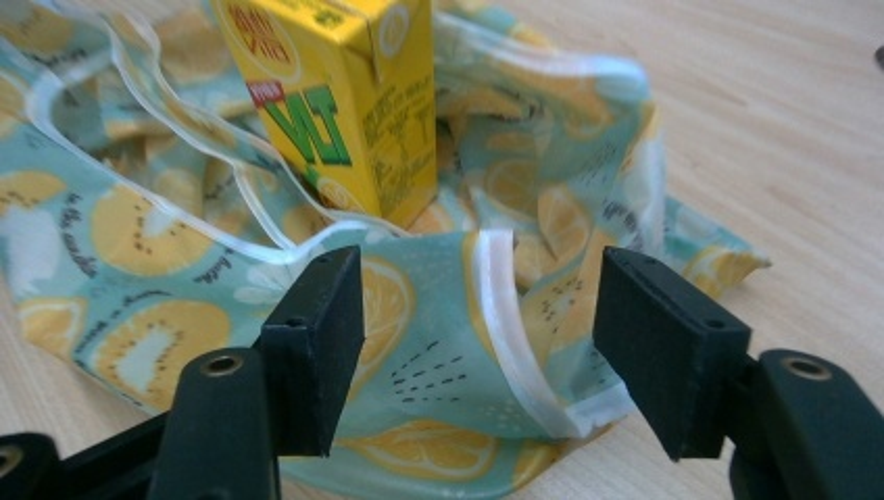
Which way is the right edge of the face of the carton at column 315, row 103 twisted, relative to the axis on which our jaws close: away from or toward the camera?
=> toward the camera
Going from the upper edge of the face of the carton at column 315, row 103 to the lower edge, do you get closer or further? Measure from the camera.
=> further
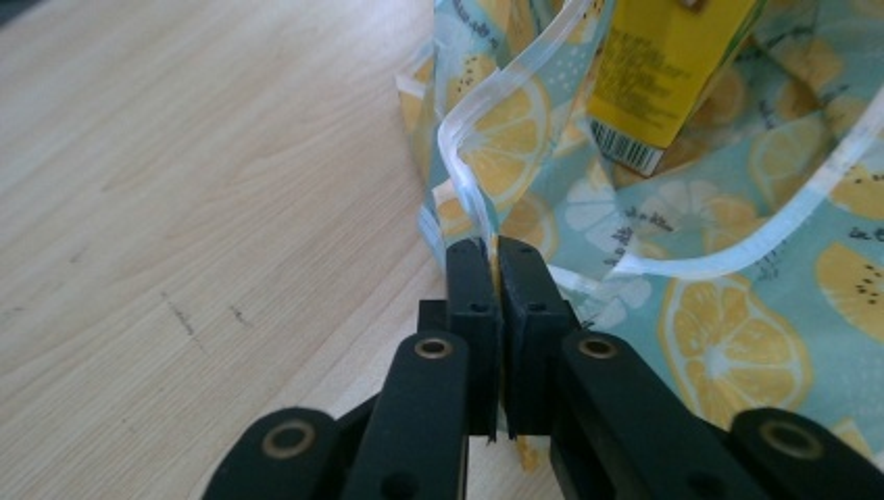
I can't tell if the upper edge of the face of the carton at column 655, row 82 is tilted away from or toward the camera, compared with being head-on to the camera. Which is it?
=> toward the camera
